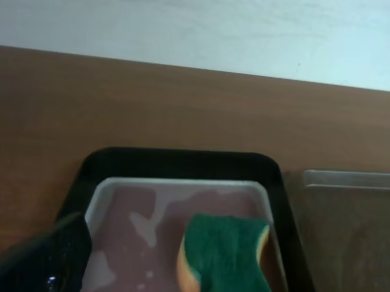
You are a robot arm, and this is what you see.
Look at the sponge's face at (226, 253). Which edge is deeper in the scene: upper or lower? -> Upper
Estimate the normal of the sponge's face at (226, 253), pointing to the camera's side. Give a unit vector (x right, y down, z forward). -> (0.06, -0.79, -0.62)
